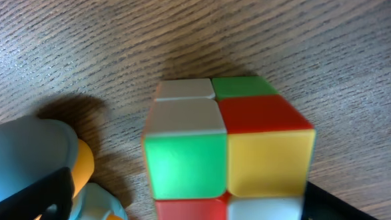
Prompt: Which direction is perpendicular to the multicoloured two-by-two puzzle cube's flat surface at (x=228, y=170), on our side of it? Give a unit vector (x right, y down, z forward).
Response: [0.06, 0.43, -0.90]

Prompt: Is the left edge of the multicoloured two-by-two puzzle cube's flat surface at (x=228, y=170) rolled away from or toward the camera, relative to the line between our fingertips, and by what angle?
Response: away by 1°

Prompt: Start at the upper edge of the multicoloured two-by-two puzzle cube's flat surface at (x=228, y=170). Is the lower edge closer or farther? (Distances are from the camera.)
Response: farther

